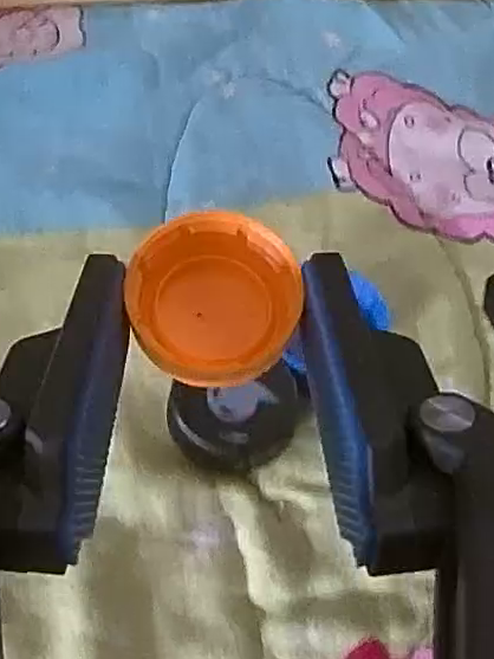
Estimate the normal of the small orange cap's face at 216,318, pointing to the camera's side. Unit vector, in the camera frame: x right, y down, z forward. x=0.00, y=-0.32, z=-0.95
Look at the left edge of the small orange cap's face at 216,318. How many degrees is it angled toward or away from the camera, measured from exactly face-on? away by 2°
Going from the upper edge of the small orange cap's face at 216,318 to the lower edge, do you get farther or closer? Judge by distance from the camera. closer
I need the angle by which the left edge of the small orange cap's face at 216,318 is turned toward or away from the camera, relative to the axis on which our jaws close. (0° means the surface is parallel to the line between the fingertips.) away by 3°
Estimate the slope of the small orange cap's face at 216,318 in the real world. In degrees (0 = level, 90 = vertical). 14°
